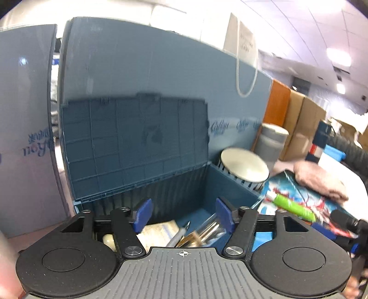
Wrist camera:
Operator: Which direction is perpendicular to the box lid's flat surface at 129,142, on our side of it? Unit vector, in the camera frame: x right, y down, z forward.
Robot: x=0.68, y=0.11, z=-0.73
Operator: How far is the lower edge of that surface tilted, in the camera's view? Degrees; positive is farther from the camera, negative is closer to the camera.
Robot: 5
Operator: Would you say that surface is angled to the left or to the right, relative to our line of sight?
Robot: Right.
